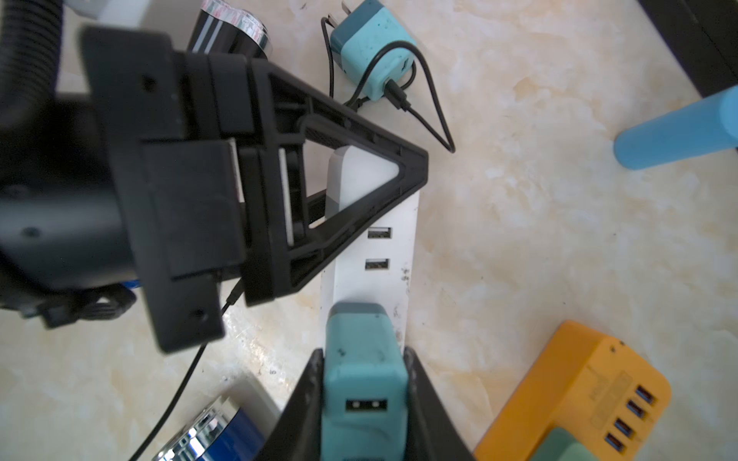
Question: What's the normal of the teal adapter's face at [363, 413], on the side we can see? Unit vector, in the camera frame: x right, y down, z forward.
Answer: x=0.08, y=0.07, z=-0.99

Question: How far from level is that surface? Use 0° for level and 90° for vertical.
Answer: 7°

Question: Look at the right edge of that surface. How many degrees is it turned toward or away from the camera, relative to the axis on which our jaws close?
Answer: 3° away

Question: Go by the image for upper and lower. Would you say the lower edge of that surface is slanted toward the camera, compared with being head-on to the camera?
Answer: No

